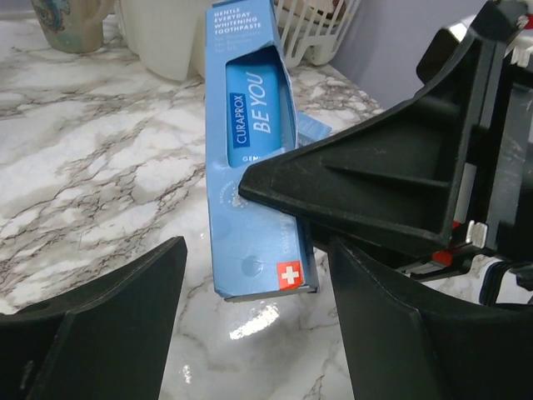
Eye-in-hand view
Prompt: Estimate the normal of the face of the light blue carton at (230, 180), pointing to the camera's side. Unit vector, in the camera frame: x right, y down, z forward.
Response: [-0.16, -0.33, -0.93]

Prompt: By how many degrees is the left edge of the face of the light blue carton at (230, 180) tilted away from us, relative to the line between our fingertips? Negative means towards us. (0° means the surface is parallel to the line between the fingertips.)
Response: 8

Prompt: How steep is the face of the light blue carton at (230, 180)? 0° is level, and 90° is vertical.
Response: 29 degrees

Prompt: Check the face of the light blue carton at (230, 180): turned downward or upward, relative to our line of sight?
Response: up

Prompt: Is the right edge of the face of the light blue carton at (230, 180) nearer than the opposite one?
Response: yes

